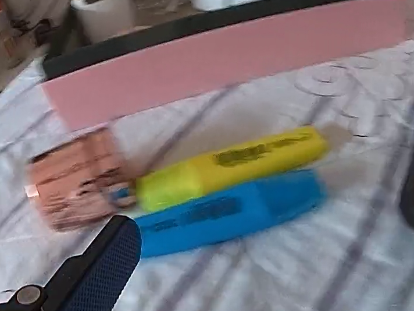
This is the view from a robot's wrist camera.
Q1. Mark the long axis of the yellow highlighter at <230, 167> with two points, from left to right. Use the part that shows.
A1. <135, 196> and <326, 135>

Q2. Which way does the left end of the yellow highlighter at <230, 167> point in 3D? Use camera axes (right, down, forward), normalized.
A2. [-0.95, 0.29, -0.08]

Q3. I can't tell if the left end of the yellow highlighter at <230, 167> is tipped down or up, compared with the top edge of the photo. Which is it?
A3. Down.

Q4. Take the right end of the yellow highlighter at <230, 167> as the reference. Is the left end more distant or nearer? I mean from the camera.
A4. Nearer.

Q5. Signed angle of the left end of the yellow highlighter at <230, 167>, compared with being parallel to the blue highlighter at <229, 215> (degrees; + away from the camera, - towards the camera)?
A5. -9

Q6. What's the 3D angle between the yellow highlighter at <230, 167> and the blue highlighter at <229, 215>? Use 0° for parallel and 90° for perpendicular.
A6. 9°.

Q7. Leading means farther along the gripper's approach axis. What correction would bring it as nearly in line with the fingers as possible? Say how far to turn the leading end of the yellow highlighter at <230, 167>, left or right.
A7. Turn it left by 68°.

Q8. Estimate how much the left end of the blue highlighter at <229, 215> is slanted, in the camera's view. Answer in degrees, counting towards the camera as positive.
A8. -4

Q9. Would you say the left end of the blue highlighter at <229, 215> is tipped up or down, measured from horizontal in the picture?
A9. Down.

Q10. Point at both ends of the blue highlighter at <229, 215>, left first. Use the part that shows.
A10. <135, 242> and <322, 183>

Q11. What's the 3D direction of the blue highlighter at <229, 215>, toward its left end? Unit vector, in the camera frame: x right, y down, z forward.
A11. [-0.95, 0.30, 0.07]

